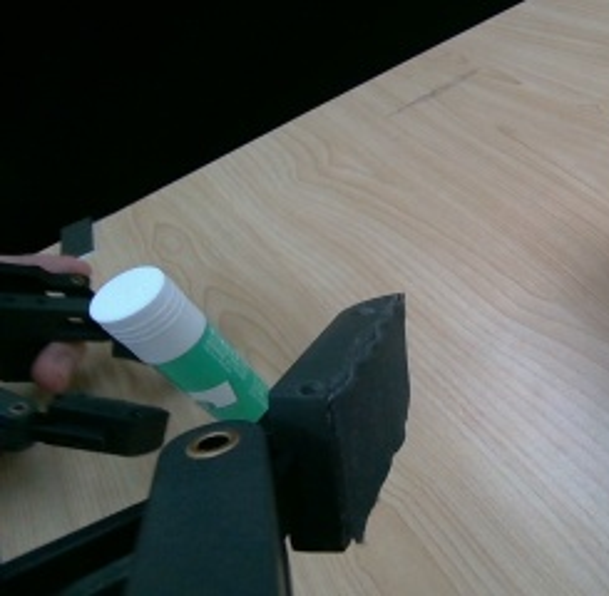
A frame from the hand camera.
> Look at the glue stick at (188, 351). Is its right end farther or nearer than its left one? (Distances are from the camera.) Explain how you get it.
Ends: right (260, 415); left (109, 280)
Axis, left to right (right, down, forward): [0.45, 0.65, 0.61]
Result: farther
